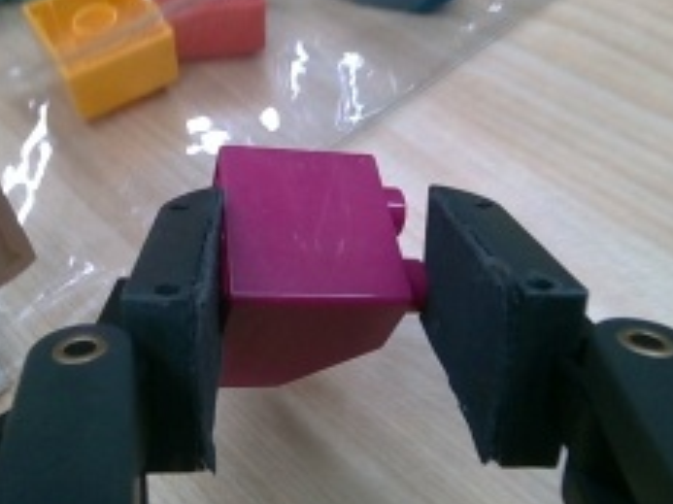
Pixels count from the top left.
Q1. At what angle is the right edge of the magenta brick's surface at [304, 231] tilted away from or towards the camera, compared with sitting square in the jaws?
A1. 9 deg away

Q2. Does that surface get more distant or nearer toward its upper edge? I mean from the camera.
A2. more distant

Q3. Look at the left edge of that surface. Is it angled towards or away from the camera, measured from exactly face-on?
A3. towards

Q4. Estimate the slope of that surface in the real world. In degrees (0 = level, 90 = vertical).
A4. 11 deg

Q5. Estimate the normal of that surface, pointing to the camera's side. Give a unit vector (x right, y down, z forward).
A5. x=0.25, y=-0.56, z=-0.79

